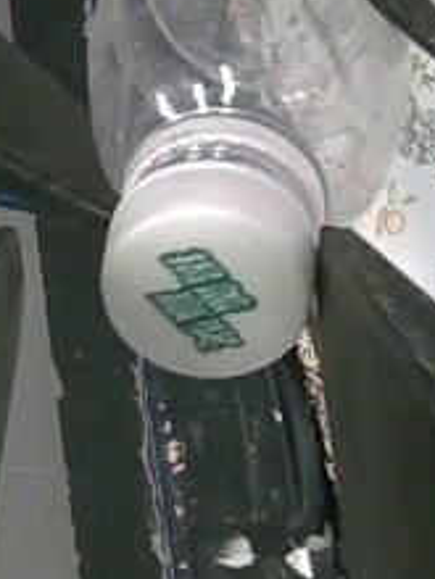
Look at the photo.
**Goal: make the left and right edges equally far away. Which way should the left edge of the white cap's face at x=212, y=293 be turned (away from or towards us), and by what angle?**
Turn it 7° towards us.

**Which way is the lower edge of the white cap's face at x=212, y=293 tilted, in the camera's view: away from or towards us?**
Away.

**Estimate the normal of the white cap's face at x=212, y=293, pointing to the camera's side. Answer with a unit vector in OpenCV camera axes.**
x=-0.10, y=0.55, z=-0.83

